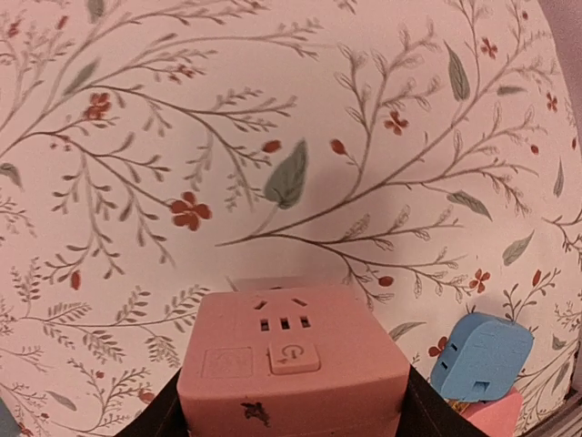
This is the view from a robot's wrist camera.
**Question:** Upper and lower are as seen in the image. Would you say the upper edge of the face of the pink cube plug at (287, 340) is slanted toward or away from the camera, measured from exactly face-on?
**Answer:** Away.

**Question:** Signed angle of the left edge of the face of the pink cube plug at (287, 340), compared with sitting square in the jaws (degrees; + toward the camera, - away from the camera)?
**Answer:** 0

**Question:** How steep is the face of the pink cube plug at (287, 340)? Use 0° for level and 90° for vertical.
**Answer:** 84°.

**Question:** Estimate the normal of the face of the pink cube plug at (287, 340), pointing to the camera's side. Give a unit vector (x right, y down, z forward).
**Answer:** x=-0.02, y=-0.98, z=-0.21

